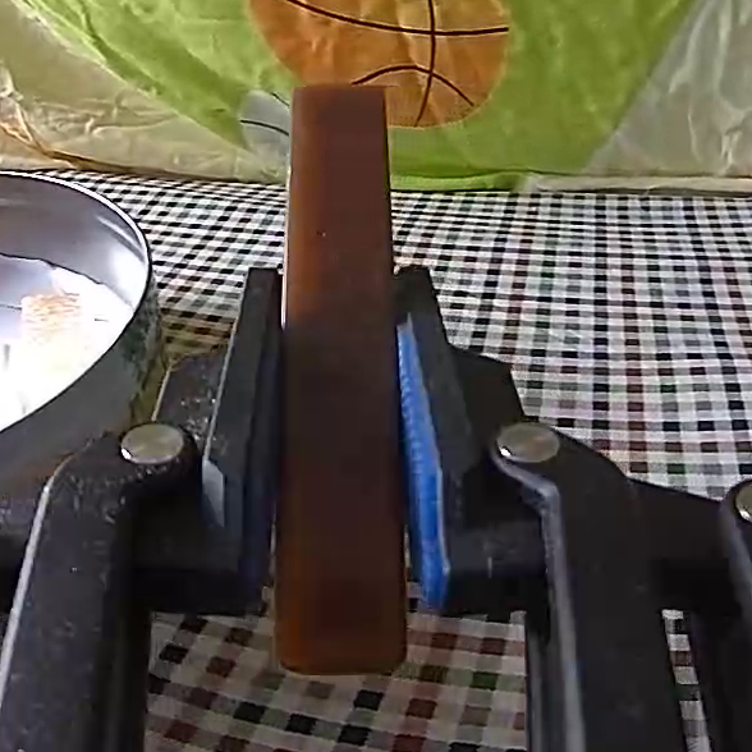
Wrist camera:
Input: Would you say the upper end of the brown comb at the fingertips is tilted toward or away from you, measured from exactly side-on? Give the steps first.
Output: Ends: upper 338,85; lower 346,675
Axis, lower to upper (right, down, forward): [-0.04, -0.93, 0.36]
Result: away
